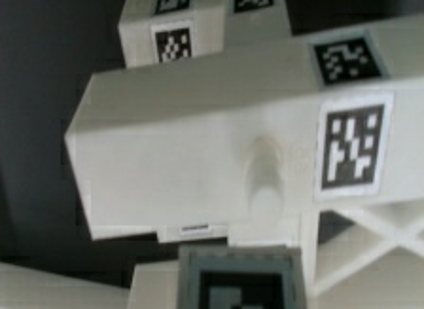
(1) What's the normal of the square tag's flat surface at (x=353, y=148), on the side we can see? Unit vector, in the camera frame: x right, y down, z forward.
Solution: x=-0.04, y=0.51, z=-0.86
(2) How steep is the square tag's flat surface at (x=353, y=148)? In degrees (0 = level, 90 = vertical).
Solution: 3 degrees
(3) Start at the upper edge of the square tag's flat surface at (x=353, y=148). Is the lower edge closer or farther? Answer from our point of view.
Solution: farther
